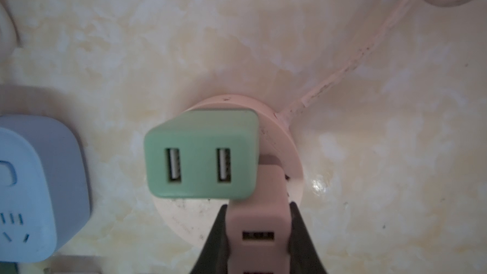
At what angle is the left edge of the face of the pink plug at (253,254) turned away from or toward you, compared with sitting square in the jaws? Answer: Away from me by 1 deg
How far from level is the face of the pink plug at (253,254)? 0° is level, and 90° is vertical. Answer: 4 deg
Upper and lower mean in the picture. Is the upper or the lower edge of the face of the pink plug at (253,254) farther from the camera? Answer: The lower edge
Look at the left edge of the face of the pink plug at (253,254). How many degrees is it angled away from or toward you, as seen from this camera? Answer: Away from me by 2 deg
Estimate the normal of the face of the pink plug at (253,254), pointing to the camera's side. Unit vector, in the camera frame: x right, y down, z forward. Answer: [-0.08, 0.30, -0.95]
